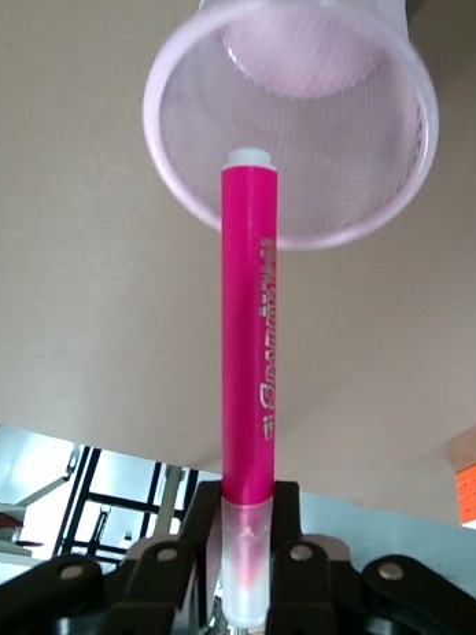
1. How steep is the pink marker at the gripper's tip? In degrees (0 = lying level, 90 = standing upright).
48°
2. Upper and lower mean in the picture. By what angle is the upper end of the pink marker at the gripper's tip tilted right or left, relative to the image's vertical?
0°
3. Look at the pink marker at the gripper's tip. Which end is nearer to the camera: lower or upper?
the upper end
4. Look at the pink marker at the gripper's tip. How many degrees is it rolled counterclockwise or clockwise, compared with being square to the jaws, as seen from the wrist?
2° clockwise
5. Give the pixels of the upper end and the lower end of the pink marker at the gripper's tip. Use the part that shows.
column 249, row 148 and column 247, row 627
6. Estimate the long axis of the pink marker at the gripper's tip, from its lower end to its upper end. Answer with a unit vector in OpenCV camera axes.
x=0.00, y=-0.99, z=-0.11
